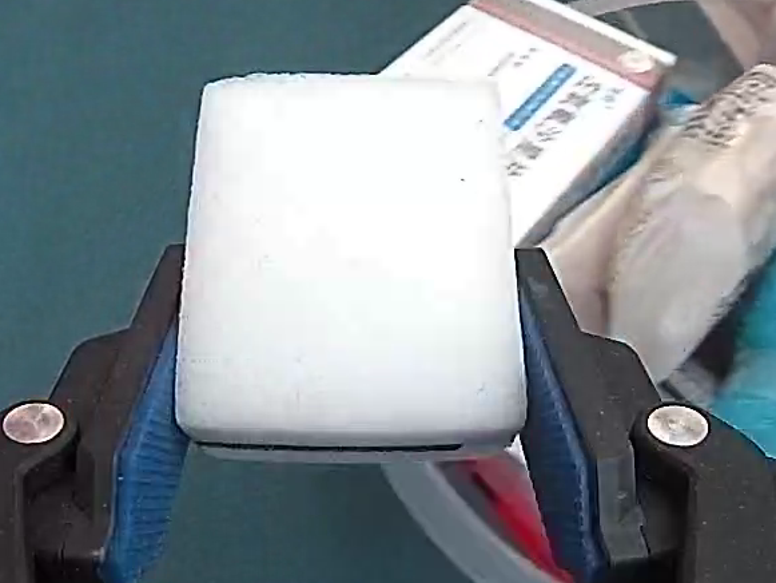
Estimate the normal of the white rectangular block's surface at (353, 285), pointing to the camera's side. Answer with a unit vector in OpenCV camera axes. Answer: x=0.06, y=-0.31, z=-0.95
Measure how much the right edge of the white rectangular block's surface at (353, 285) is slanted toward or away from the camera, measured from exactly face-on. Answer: 2° away
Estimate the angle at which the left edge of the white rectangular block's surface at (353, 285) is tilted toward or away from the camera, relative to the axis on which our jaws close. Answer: 1° toward
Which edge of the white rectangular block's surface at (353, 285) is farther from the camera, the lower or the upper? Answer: Upper
